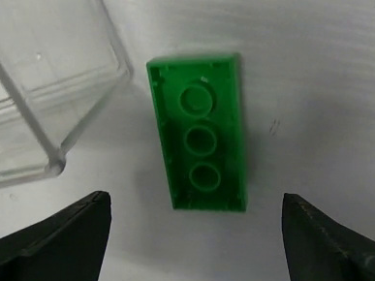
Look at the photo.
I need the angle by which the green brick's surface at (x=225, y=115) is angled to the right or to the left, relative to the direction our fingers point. left by 12°
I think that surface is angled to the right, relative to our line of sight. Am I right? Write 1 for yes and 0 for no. 0
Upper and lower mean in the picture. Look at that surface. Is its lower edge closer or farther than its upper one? farther
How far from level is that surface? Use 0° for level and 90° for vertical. 1°
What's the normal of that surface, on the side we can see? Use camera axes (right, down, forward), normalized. x=-0.25, y=0.41, z=-0.88
